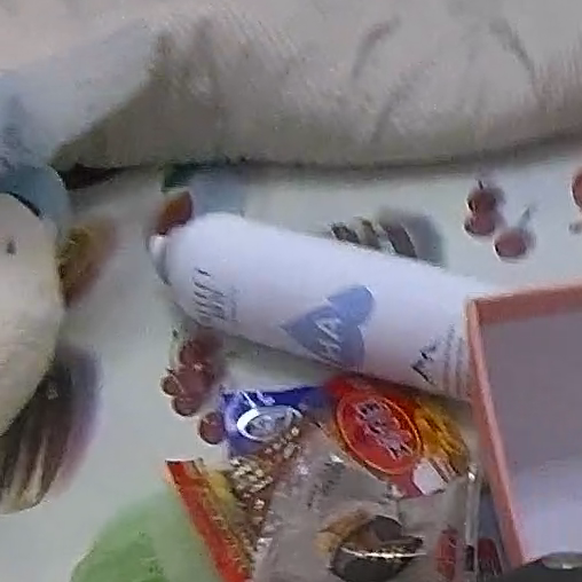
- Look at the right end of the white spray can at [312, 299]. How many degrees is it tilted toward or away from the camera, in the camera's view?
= toward the camera by 27 degrees
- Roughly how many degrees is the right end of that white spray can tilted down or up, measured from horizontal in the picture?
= down by 18 degrees
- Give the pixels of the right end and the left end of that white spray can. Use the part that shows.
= [480, 349] and [150, 245]
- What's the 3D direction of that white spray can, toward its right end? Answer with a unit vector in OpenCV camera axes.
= [0.86, 0.25, -0.45]
